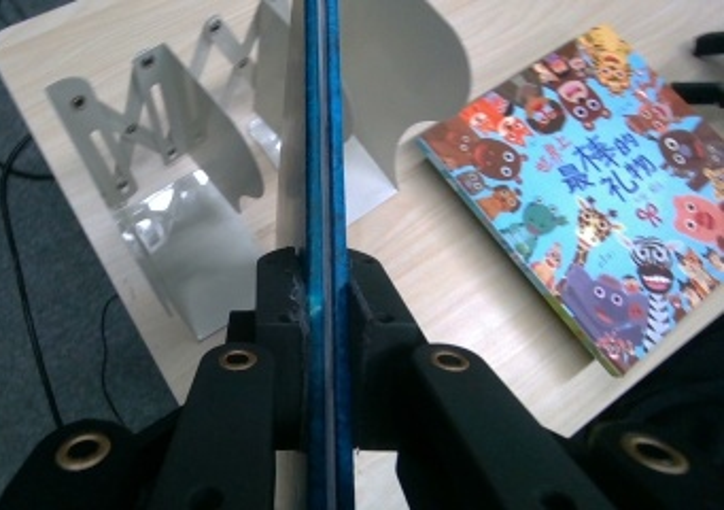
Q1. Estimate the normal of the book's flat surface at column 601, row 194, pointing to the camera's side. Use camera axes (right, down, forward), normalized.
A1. [0.27, -0.30, -0.91]

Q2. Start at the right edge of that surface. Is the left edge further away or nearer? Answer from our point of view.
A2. Nearer.

